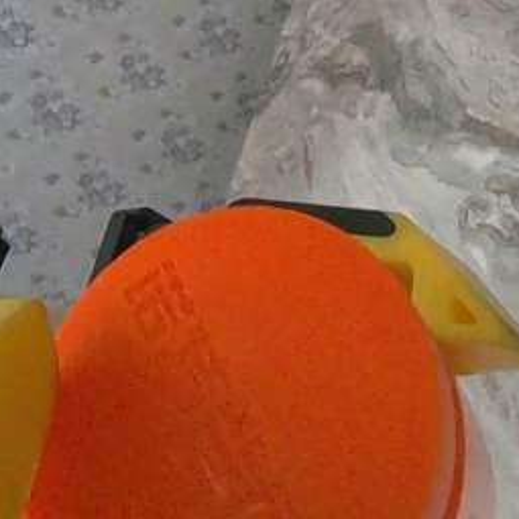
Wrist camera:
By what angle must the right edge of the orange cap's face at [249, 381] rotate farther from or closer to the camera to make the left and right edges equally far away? turn it 15° farther from the camera
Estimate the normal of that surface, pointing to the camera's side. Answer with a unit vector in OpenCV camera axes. (-0.24, -0.25, -0.94)
